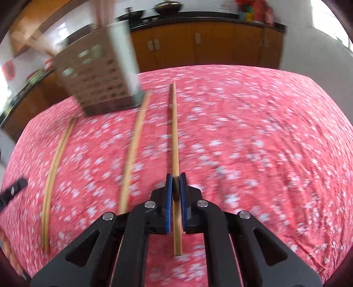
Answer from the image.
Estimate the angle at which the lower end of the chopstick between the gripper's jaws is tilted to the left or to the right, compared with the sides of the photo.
1 deg right.
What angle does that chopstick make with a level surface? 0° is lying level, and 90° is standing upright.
0 deg.
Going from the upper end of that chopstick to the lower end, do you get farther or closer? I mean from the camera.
Closer.
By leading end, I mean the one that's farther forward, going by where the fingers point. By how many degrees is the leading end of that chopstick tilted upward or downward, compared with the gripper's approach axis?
37 deg up.
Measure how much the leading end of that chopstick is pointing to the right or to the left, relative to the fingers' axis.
2 deg left.
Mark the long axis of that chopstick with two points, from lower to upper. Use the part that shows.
(x=178, y=255) and (x=173, y=81)
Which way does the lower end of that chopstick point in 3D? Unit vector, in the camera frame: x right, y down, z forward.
[0.02, 0.78, -0.62]
